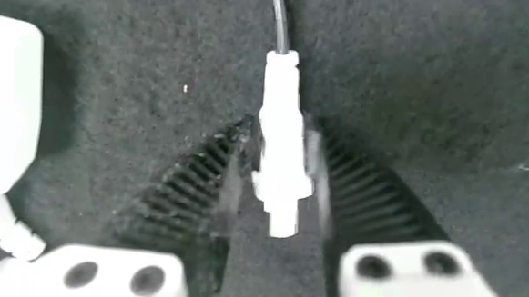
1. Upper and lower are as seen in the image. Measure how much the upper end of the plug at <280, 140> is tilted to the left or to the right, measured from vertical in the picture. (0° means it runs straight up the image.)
0°.
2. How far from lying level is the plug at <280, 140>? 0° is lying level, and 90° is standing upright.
11°.
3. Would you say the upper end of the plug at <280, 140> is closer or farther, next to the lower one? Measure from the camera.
Closer.
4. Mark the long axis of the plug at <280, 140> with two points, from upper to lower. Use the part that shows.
<281, 51> and <280, 237>
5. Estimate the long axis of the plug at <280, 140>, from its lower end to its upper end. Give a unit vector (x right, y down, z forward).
[-0.01, -0.92, -0.39]
